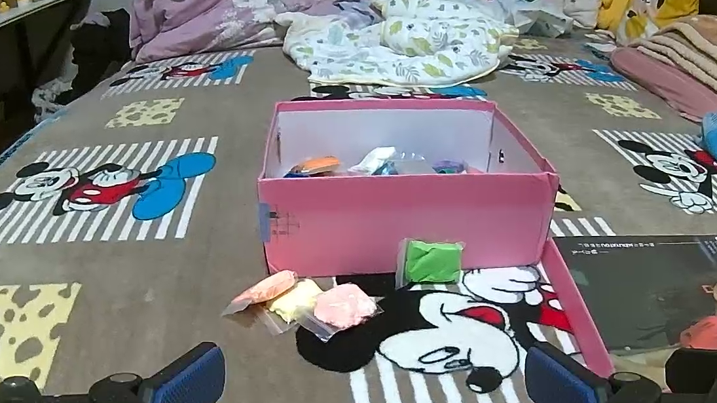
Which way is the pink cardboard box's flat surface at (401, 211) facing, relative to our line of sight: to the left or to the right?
Right
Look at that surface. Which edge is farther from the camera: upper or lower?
Lower
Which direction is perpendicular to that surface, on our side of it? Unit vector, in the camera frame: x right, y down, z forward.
[0.07, 0.51, -0.86]
